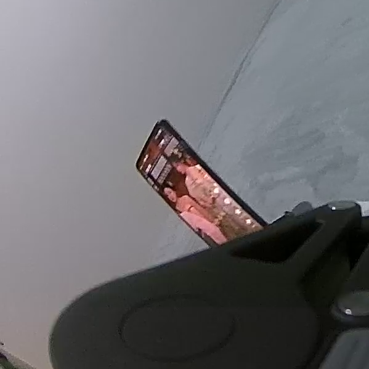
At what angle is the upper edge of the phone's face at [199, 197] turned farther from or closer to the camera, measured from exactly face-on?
9° closer to the camera.

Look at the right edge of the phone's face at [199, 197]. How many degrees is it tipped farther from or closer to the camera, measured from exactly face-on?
30° closer to the camera.

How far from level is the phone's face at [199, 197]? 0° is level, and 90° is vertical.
57°.

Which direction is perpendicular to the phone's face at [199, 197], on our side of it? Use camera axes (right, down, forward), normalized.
x=-0.53, y=0.10, z=-0.84

